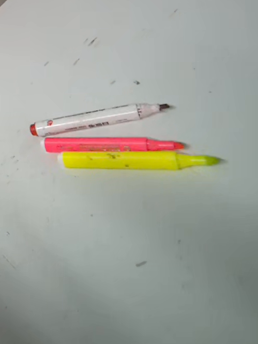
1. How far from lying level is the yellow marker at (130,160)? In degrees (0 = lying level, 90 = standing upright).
2 deg
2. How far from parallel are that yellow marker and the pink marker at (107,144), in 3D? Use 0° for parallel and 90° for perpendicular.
2 deg
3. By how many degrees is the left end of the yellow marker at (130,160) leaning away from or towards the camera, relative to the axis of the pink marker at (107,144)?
Towards by 2 deg
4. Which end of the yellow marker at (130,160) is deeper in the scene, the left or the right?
Left
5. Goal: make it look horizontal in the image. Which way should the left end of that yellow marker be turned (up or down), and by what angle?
Turn it down by 1 deg
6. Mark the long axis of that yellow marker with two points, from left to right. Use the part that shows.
(58,159) and (219,161)
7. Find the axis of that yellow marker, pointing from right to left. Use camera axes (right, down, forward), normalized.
[-0.99, 0.04, 0.15]
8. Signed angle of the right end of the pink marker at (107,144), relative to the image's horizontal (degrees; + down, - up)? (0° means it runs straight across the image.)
0
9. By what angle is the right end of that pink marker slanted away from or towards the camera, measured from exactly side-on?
Towards by 12 deg
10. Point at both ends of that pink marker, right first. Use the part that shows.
(184,145) and (44,144)
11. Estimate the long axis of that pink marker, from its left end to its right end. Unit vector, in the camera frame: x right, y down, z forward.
[0.98, -0.02, -0.18]
